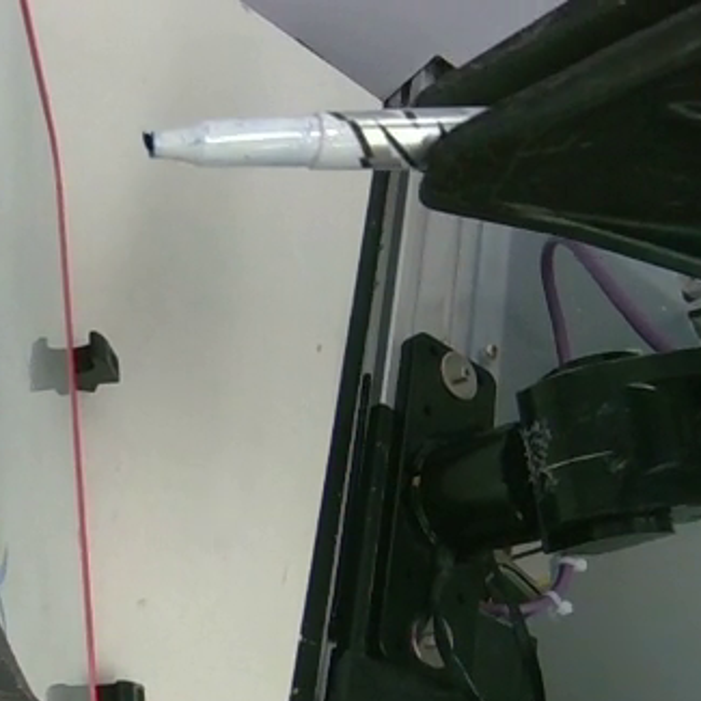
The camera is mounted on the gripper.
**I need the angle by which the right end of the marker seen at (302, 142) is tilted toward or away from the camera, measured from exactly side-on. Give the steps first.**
Ends: right (477, 137); left (143, 147)
Axis, left to right (right, down, forward): x=0.95, y=0.02, z=0.31
Result: away by 15°

